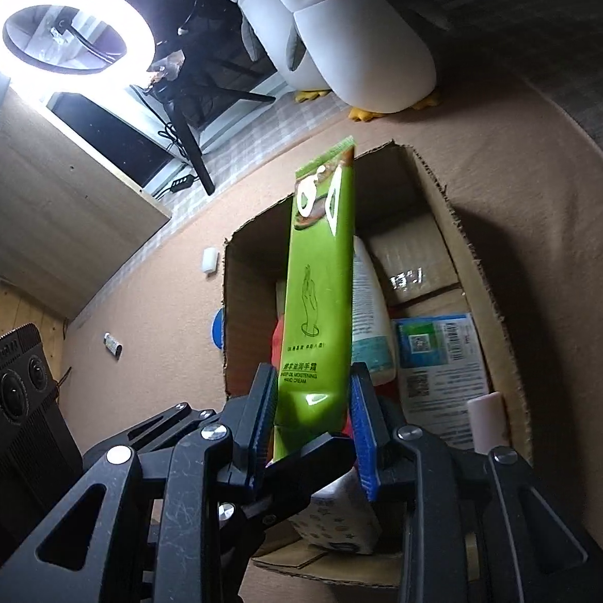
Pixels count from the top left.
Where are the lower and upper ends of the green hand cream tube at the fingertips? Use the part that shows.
(x=311, y=464) and (x=324, y=136)
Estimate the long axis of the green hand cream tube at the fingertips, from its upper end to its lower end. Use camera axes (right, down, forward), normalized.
[-0.06, 0.95, -0.30]
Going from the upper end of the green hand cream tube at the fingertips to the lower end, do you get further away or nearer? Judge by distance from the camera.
Nearer.
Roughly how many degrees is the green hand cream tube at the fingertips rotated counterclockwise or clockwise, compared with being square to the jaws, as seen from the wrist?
3° clockwise.
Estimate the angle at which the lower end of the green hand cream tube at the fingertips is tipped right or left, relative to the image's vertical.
2° left.
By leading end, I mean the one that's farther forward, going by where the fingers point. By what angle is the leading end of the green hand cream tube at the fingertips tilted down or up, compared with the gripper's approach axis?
55° up.
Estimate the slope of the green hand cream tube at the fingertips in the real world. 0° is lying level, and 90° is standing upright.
2°.
